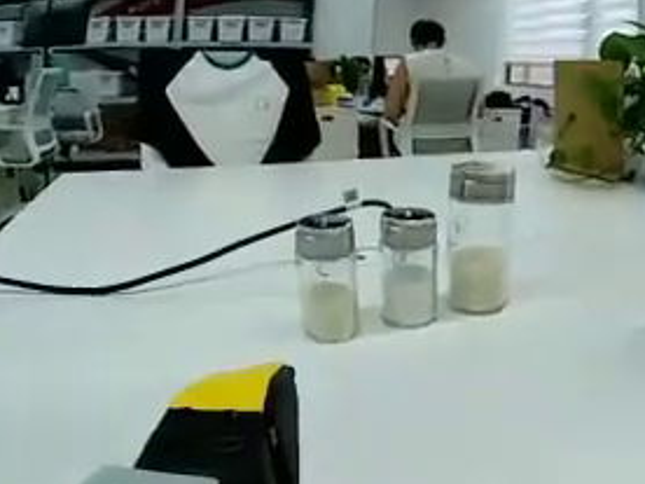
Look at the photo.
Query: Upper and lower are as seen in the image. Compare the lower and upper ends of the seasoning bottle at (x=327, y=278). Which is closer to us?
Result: upper
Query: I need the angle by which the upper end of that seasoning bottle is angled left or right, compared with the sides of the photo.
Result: 2° left
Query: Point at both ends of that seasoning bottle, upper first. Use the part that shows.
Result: (x=326, y=213) and (x=330, y=342)
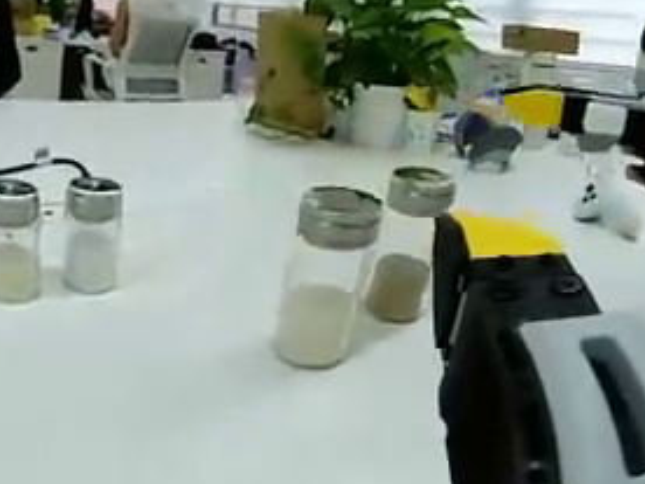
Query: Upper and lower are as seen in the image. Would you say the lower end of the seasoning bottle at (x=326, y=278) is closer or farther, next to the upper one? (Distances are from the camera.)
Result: farther
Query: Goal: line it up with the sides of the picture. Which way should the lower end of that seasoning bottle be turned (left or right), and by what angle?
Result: turn it 14° right
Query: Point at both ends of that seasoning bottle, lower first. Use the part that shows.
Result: (x=302, y=367) and (x=346, y=187)
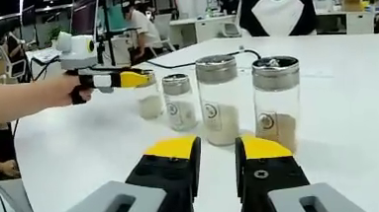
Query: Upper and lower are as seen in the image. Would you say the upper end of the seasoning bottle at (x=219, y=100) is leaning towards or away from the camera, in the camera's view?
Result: towards
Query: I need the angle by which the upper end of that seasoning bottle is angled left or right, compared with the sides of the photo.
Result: 5° left
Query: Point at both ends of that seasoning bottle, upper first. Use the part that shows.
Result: (x=214, y=55) and (x=223, y=145)
